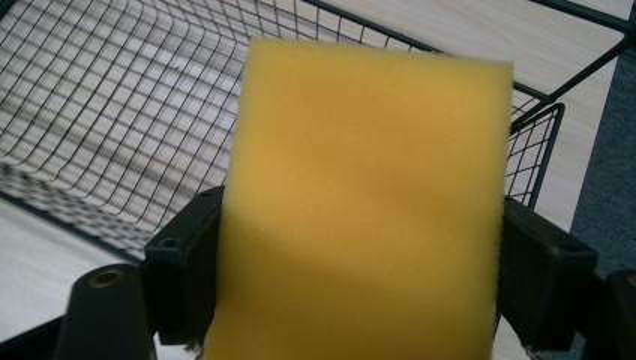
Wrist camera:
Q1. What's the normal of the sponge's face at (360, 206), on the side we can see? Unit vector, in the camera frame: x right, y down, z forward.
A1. (-0.05, -0.06, -1.00)

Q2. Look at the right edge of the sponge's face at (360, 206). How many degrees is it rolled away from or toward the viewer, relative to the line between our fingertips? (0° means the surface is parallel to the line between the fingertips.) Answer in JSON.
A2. {"direction": "toward", "degrees": 4}

